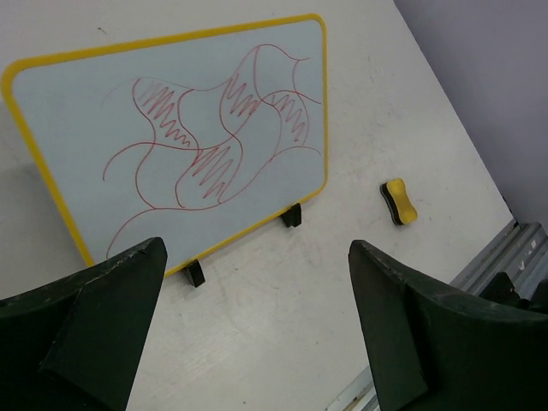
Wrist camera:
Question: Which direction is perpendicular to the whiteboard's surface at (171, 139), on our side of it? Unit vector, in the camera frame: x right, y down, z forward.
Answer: [0.66, 0.35, -0.67]

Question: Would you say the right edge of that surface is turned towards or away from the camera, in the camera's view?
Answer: Away

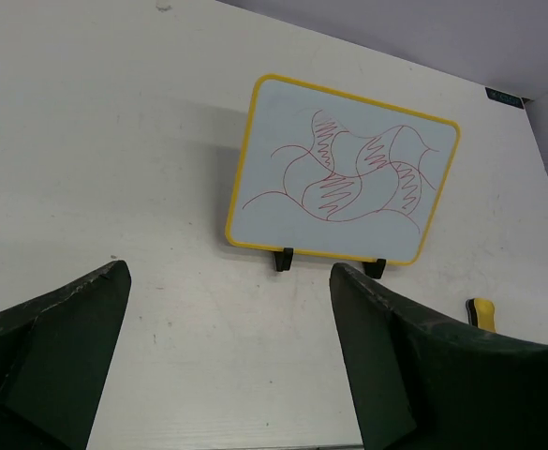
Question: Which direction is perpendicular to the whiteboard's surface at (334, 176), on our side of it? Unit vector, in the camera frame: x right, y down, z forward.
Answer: [0.31, 0.30, -0.90]

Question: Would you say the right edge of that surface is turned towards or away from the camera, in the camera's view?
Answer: Away

